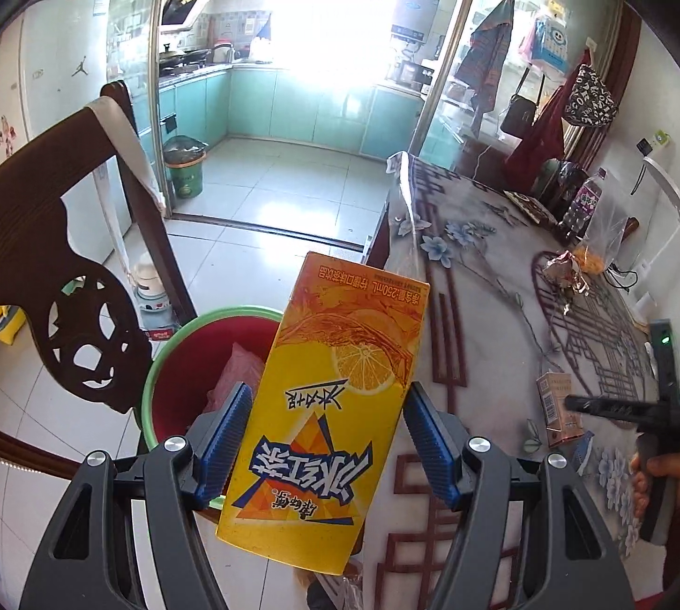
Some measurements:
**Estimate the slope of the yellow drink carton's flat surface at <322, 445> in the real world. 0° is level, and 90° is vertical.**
20 deg

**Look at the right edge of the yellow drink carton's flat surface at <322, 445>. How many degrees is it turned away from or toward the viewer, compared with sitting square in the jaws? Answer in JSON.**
{"direction": "toward", "degrees": 1}

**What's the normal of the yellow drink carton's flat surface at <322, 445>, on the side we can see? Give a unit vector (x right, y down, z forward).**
x=0.03, y=-0.37, z=-0.93

